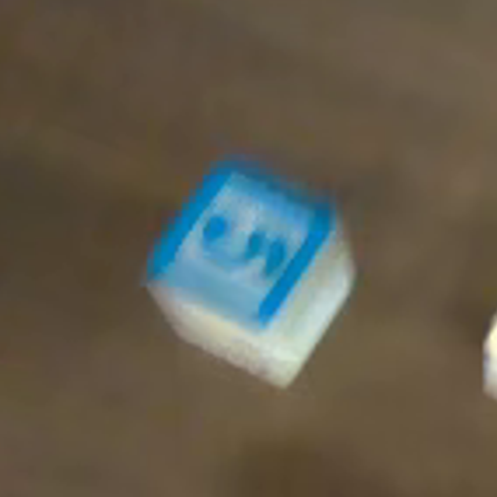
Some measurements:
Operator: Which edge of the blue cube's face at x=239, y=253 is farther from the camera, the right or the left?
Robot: the left edge
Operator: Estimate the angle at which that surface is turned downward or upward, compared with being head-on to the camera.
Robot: 29° upward
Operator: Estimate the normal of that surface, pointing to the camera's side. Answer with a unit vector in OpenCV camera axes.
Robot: [-0.19, -0.48, -0.86]
